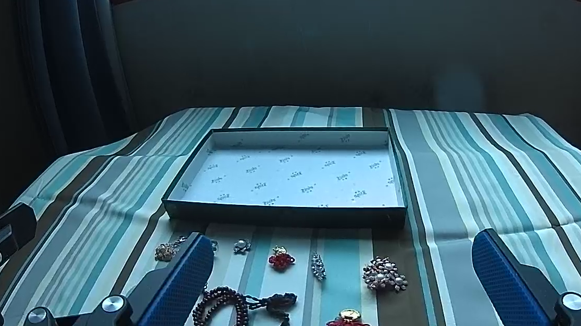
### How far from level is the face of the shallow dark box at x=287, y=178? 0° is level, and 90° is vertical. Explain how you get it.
Normal (right, down, forward): [-0.10, -0.83, -0.55]
Up: [-0.10, -0.83, -0.54]
Result: 0 deg.

